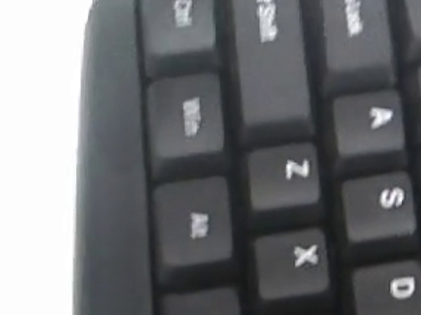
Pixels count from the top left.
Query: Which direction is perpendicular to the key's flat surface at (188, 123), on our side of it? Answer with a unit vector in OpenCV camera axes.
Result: [-0.39, -0.39, -0.84]
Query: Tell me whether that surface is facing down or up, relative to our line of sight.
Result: Up
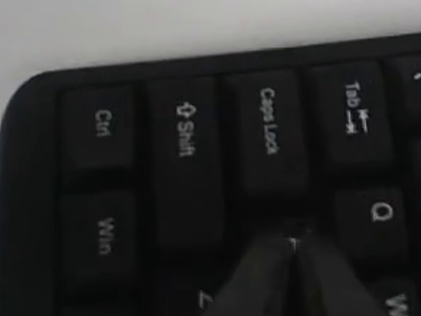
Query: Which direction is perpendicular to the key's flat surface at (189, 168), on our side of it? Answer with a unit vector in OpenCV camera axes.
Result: [-0.14, -0.31, -0.94]
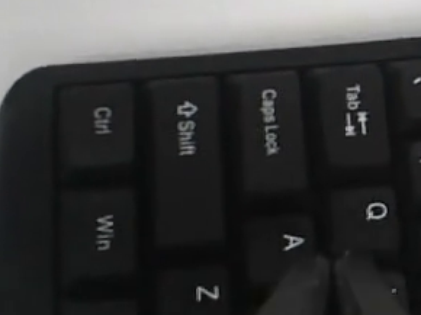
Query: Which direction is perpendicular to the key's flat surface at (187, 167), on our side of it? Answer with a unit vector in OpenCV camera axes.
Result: [-0.12, -0.26, -0.96]
